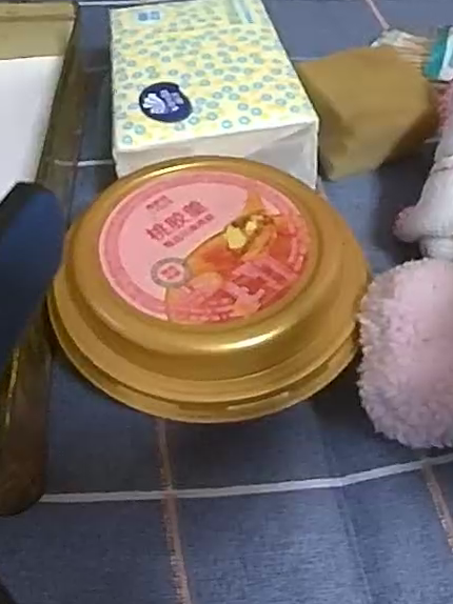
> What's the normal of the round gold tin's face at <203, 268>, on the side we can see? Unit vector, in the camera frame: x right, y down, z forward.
x=-0.04, y=-0.59, z=-0.80
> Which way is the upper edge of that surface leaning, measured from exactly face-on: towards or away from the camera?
Away from the camera
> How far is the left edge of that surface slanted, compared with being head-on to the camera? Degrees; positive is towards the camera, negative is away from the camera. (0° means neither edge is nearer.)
-5
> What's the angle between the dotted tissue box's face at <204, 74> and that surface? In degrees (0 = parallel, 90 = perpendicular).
2°
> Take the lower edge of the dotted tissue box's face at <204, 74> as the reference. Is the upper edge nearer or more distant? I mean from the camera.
More distant
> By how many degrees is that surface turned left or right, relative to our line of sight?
Left by 6°
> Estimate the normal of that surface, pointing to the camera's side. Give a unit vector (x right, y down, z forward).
x=-0.06, y=-0.56, z=-0.82
